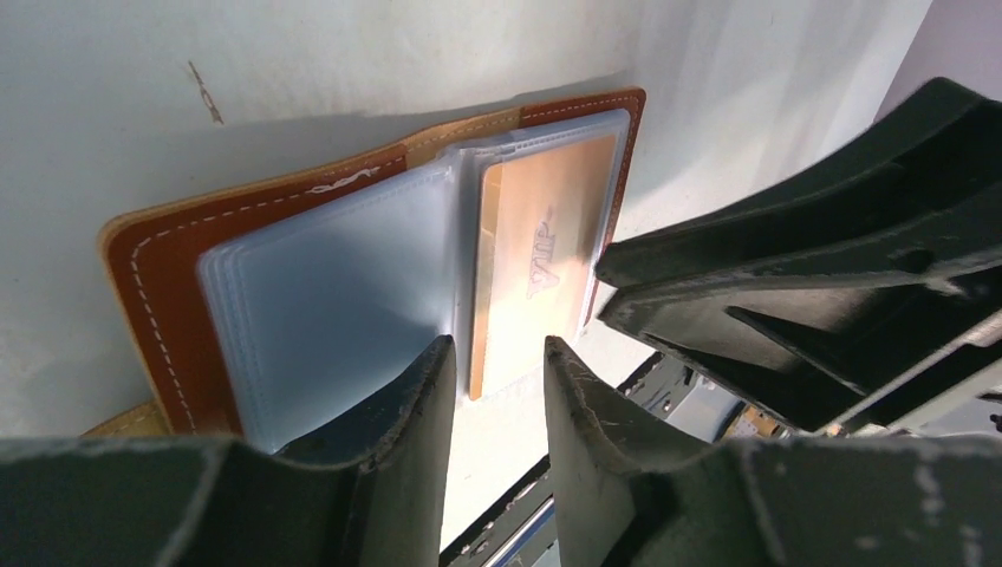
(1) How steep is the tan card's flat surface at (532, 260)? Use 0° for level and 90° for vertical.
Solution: 0 degrees
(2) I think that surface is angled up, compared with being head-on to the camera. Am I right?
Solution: no
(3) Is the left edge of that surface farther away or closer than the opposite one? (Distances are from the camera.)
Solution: closer
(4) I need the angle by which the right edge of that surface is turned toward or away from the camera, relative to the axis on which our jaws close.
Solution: away by 44 degrees
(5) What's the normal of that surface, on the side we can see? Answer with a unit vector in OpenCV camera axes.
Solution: [0.69, 0.47, -0.55]
